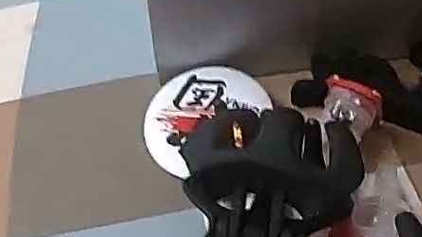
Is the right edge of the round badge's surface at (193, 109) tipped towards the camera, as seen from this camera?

Yes.

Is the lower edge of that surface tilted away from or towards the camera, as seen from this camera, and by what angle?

Towards by 38°.

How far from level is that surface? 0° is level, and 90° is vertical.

8°.

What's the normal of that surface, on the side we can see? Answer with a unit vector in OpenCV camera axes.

(-0.11, -0.59, -0.80)

